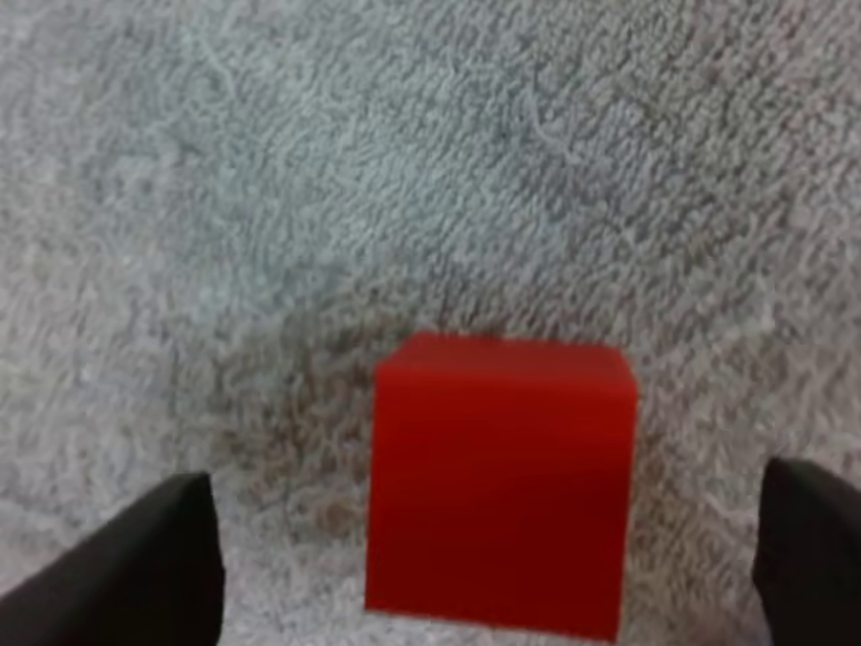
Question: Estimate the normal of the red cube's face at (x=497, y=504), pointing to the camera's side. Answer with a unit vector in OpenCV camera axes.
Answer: [-0.12, 0.09, -0.99]

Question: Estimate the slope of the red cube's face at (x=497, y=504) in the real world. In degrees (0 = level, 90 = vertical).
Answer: 4 degrees

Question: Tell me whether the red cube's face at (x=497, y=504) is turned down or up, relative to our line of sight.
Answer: Down

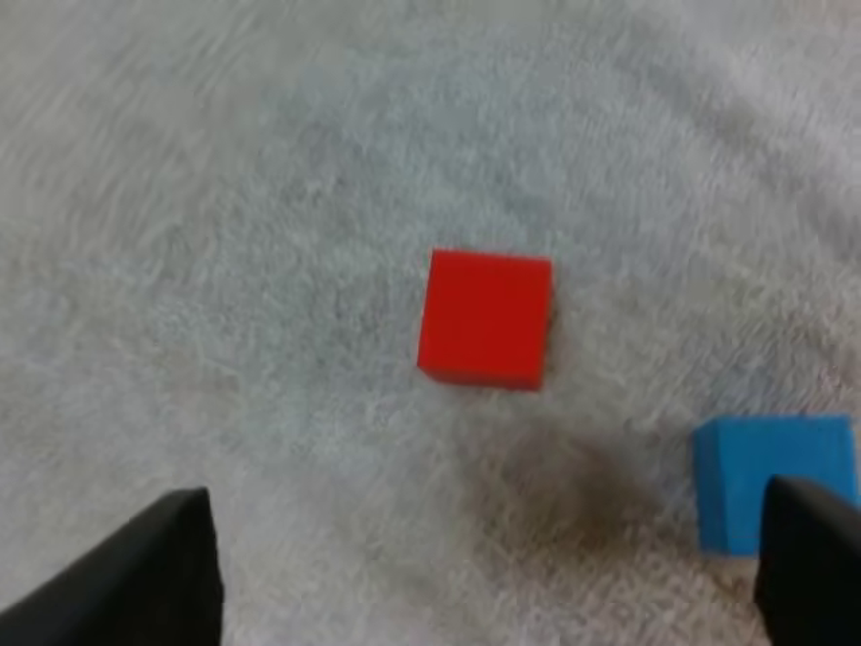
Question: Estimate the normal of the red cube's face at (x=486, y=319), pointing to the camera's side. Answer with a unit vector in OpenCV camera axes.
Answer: [-0.10, -0.16, -0.98]

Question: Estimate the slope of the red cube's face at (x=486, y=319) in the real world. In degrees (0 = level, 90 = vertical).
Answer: 1 degree

